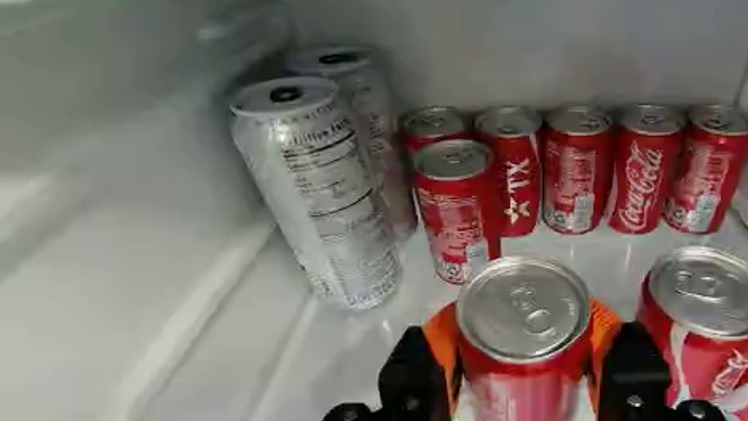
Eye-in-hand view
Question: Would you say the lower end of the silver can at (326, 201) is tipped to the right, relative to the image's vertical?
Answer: Yes.

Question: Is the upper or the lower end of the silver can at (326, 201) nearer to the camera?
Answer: The upper end.

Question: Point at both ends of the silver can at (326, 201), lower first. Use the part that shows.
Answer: (375, 305) and (271, 80)

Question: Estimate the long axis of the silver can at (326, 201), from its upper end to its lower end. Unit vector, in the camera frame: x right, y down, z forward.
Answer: x=0.27, y=0.81, z=0.52

